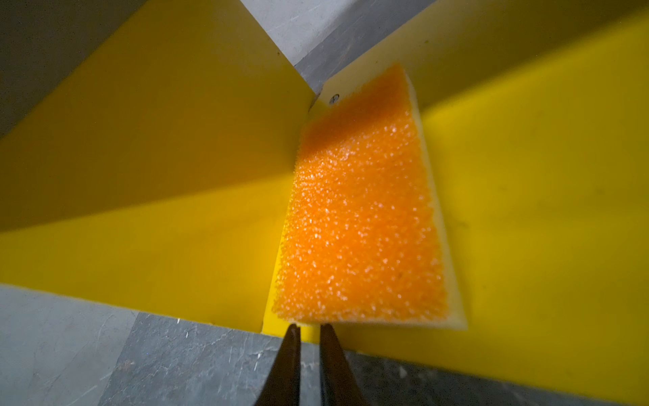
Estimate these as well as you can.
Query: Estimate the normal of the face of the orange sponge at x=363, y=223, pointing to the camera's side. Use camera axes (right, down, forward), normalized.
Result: [-0.56, -0.44, -0.70]
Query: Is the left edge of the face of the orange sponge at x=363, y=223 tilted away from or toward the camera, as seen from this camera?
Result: Away
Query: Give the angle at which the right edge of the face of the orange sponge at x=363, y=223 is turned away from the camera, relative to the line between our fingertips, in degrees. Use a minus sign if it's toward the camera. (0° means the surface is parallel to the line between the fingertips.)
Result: -38
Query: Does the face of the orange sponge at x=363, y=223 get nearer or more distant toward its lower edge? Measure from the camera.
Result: Nearer
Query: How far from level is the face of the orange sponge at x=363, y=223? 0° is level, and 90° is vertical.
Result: 6°
